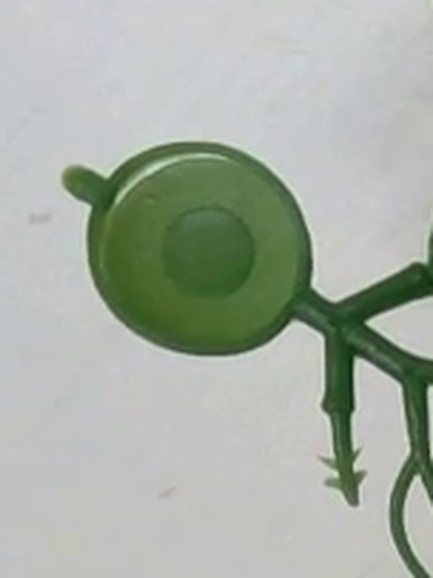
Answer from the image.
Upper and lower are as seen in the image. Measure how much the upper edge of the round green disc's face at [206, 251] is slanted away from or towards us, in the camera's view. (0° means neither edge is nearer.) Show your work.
Normal (right, down, forward): x=-0.15, y=0.13, z=-0.98
Result: Towards by 6 degrees.
